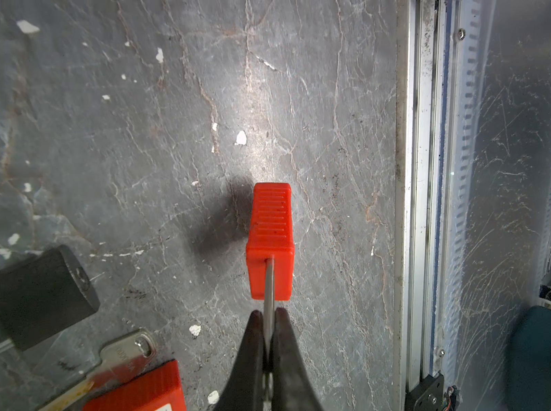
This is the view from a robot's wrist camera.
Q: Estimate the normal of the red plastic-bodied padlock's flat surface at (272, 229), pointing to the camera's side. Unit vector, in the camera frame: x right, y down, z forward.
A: (0.02, -0.77, -0.64)
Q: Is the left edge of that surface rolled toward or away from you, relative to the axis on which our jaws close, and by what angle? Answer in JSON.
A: {"direction": "none", "degrees": 0}
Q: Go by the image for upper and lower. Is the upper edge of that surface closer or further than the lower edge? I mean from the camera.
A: further
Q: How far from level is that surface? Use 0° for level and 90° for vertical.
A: 65°
